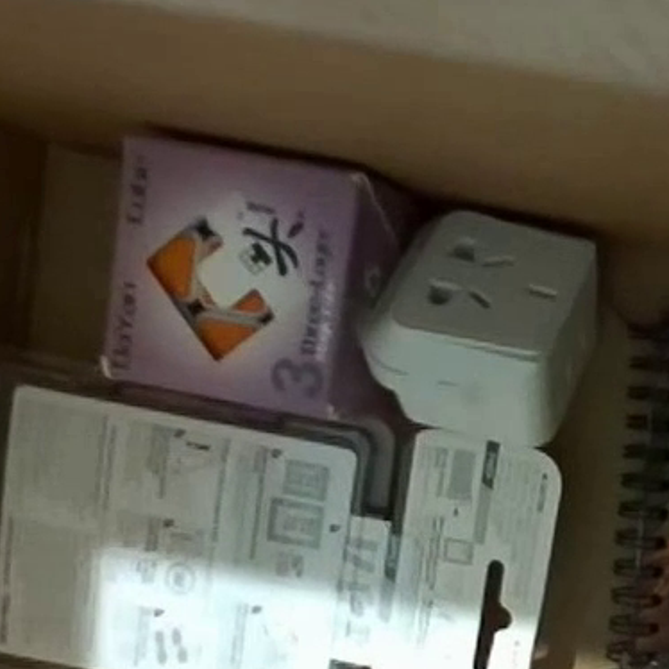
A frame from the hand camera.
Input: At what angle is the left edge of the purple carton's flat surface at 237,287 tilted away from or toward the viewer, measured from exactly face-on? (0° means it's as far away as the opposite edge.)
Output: away by 25°
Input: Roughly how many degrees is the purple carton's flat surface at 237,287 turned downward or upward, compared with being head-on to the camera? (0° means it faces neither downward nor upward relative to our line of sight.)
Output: up by 8°
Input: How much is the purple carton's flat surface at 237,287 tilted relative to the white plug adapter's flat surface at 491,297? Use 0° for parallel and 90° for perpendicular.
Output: 39°
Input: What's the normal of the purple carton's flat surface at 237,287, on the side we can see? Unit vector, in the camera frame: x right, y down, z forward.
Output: [-0.37, -0.09, -0.93]
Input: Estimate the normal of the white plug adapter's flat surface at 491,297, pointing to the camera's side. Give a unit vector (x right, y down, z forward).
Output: [-0.12, -0.68, -0.73]
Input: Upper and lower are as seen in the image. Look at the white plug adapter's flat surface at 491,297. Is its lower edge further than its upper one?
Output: no
